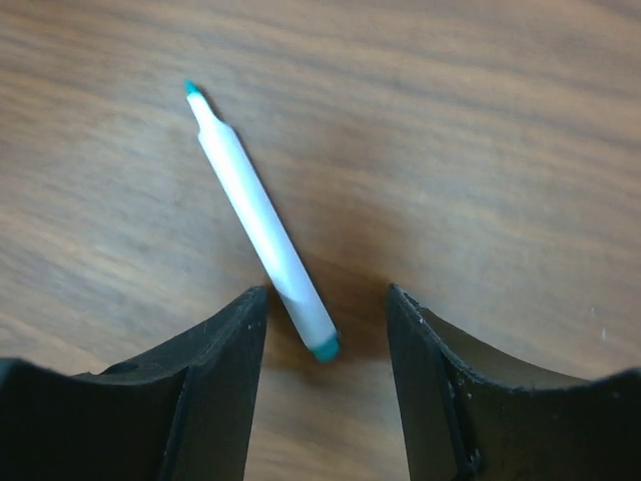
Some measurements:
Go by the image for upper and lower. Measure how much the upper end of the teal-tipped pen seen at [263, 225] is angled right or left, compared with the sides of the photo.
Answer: 27 degrees left
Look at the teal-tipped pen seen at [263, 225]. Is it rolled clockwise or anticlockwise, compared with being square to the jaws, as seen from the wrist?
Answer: anticlockwise
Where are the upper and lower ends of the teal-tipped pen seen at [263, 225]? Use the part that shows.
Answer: [189, 80] and [331, 358]
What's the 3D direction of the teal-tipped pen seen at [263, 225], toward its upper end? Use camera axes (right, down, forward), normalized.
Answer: (-0.44, -0.89, -0.10)
